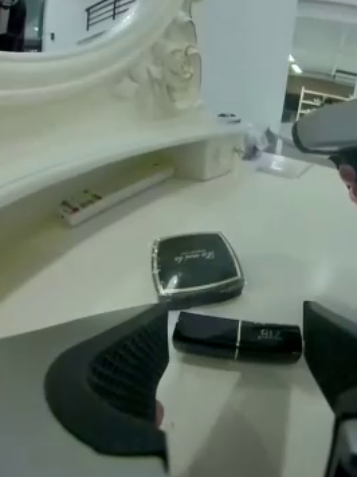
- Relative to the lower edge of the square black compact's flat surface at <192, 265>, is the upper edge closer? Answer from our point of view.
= nope
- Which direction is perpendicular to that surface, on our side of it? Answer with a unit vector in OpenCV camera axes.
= x=-0.05, y=-0.77, z=-0.64
